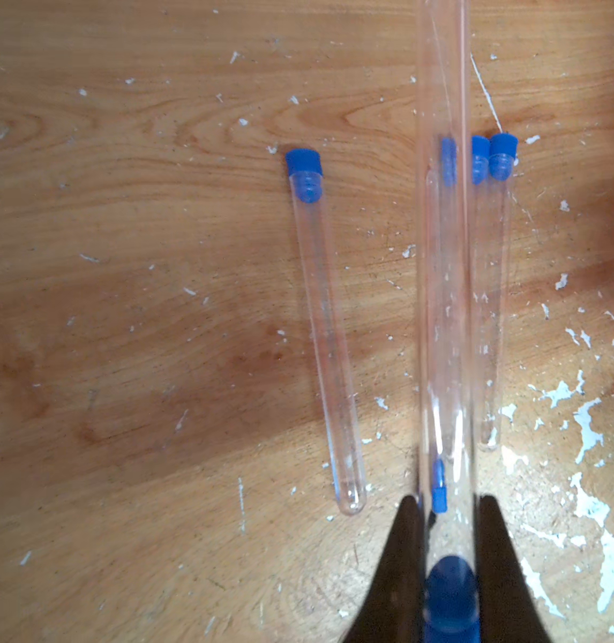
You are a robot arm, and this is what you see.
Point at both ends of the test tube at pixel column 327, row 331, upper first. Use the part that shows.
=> column 301, row 149 and column 354, row 513
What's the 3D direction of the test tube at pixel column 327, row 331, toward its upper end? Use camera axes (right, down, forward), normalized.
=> x=-0.14, y=-0.99, z=0.09
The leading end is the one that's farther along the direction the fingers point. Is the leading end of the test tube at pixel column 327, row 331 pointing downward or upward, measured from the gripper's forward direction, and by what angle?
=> 60° up
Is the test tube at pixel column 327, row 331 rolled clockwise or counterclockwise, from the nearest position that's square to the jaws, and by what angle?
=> 11° CCW
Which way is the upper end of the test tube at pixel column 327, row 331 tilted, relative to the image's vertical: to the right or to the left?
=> left
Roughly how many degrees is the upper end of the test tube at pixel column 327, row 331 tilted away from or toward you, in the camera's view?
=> 4° away
